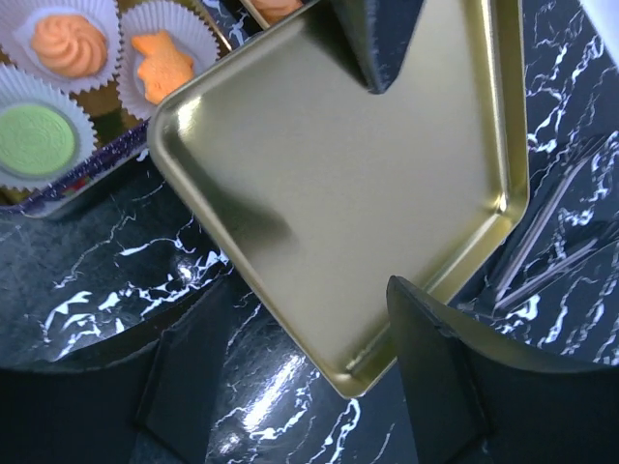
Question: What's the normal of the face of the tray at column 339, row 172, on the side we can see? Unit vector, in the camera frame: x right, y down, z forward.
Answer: [0.61, 0.28, -0.74]

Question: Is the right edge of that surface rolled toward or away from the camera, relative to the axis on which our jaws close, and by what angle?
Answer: 38 degrees away

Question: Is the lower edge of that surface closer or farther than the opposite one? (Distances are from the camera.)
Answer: Farther

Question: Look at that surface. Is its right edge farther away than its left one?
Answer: Yes

